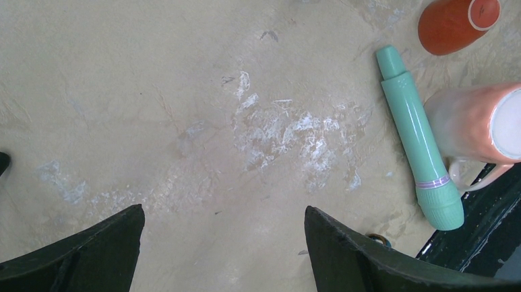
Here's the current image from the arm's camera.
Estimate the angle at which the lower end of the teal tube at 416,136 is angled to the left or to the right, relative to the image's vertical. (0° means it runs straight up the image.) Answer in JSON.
{"direction": "right", "degrees": 20}

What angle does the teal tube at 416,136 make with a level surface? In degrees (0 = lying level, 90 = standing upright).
4 deg

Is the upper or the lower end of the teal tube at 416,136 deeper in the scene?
lower

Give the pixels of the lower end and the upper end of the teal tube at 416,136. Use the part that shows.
449,229 and 384,47

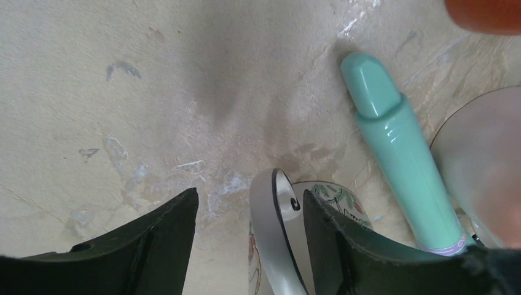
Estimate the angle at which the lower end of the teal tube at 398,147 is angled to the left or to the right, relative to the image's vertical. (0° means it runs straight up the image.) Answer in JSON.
{"direction": "right", "degrees": 26}

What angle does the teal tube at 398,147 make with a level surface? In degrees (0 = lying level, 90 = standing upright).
5 deg

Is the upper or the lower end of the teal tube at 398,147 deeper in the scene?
lower

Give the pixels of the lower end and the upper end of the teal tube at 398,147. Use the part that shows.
450,255 and 352,52

